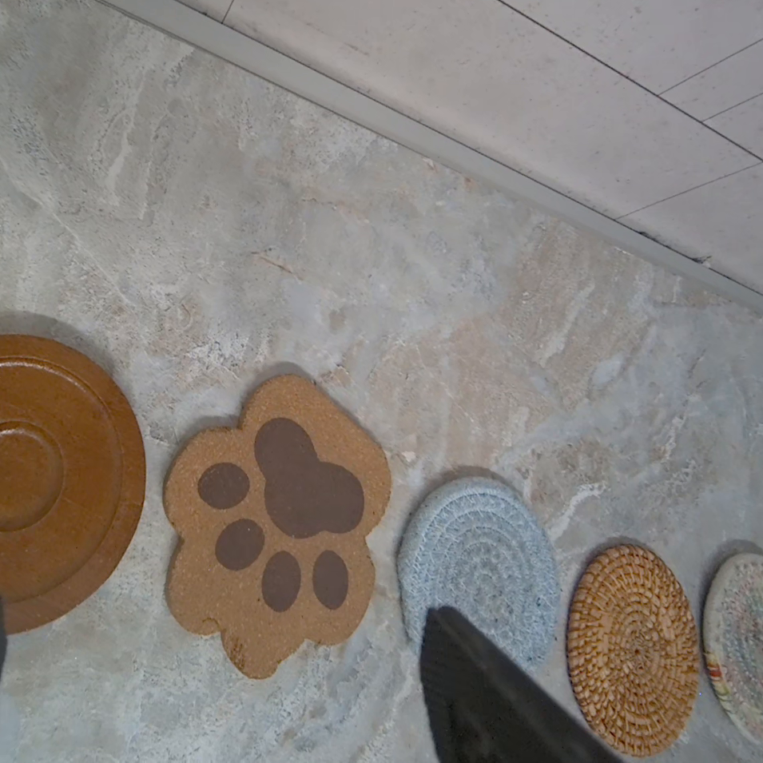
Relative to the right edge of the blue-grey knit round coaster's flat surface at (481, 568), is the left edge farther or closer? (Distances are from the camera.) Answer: Closer.
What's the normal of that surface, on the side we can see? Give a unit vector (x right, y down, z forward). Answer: [0.58, -0.07, -0.81]
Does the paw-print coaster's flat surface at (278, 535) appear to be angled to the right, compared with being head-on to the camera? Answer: Yes.
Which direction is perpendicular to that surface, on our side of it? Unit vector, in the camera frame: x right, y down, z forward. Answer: [0.58, -0.06, -0.81]
